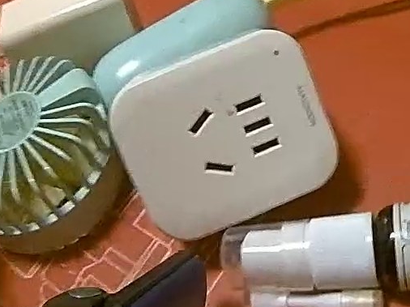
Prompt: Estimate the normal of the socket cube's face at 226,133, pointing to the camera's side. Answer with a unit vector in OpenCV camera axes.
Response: [0.00, 0.20, -0.98]

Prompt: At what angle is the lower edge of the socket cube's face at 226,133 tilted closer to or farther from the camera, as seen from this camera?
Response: 10 degrees farther

